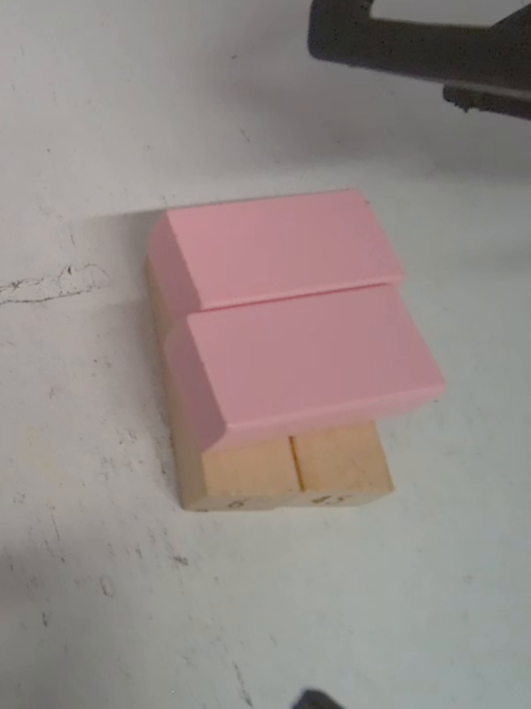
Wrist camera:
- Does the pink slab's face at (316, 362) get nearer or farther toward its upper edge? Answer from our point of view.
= Farther
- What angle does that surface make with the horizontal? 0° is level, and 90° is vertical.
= 0 degrees
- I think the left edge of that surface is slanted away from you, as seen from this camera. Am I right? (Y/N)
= N
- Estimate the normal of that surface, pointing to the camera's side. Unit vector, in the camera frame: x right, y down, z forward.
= (0.48, -0.46, -0.75)
